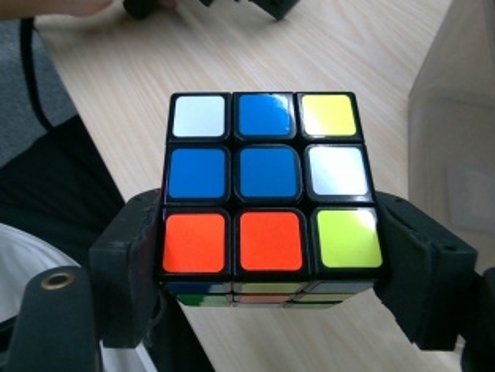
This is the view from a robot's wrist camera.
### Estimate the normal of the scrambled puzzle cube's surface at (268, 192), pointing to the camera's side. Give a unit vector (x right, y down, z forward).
x=0.03, y=-0.44, z=-0.90

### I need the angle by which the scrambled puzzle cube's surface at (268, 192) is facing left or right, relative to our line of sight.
Right by 5°.

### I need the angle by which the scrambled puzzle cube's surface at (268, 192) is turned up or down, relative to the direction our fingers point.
Up by 43°.

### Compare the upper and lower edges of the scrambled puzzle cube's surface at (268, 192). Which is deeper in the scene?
Upper.

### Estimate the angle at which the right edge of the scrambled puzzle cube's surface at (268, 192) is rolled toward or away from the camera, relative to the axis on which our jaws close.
Toward by 1°.

